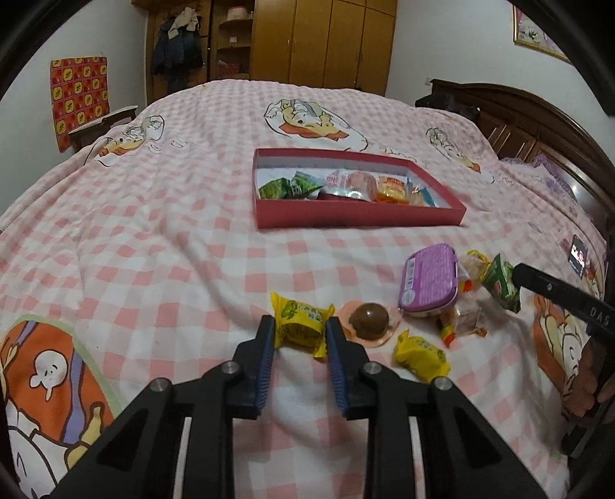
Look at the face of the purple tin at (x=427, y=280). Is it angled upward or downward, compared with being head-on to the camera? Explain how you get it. Normal (right, down, forward): (-0.62, -0.64, -0.45)
Result: up
